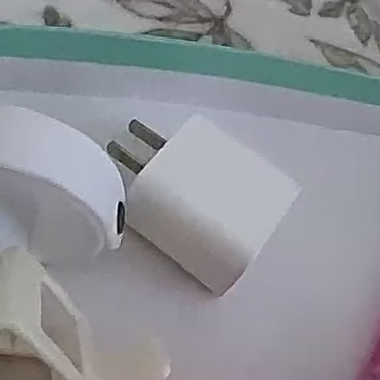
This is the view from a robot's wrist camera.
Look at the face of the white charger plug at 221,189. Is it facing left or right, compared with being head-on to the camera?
Right.
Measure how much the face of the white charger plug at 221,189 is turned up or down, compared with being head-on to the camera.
Up by 31°.
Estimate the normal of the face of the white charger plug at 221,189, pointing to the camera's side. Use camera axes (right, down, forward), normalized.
x=0.30, y=-0.49, z=-0.82
